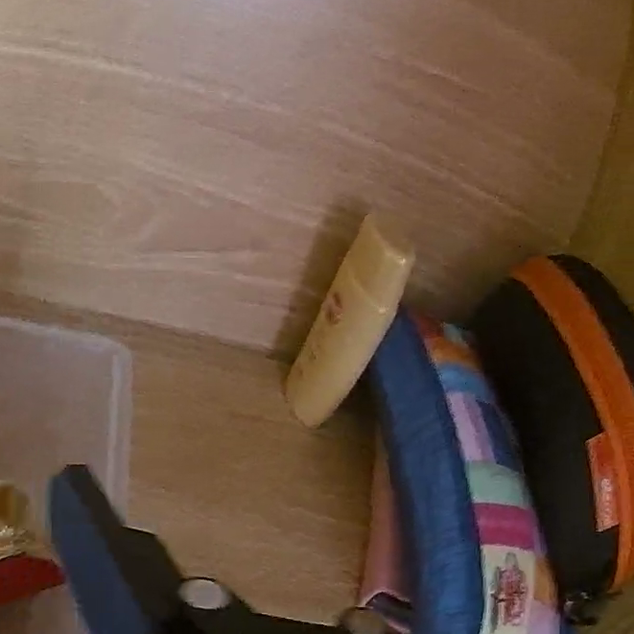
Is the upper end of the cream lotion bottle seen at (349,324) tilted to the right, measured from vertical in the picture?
Yes.
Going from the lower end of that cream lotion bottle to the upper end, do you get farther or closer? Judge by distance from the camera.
Closer.
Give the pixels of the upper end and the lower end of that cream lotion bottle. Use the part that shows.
(391,223) and (299,422)
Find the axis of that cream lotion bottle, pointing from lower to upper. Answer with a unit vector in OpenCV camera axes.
[0.39, -0.80, -0.46]
